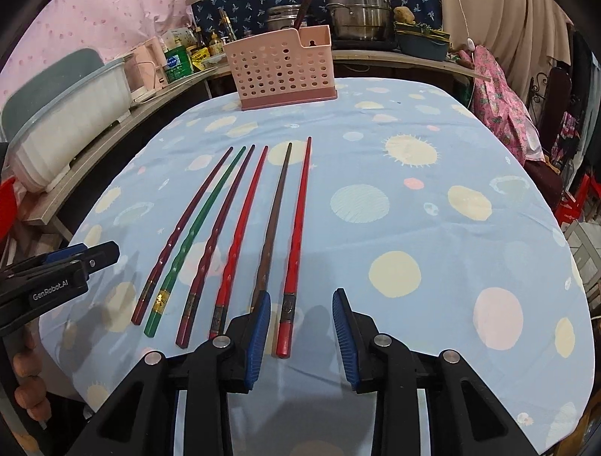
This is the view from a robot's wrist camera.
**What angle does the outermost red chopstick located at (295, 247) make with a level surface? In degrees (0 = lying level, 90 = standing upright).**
0 degrees

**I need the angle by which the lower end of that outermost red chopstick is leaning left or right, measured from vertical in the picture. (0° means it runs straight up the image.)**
left by 7 degrees

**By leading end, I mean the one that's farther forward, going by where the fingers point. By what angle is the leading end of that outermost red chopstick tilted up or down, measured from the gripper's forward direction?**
up by 38 degrees

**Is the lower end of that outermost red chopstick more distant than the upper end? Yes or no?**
no

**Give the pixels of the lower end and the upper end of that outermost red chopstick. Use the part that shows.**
(282, 358) and (310, 136)

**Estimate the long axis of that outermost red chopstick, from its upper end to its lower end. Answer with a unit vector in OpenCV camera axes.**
(-0.09, 0.76, -0.64)

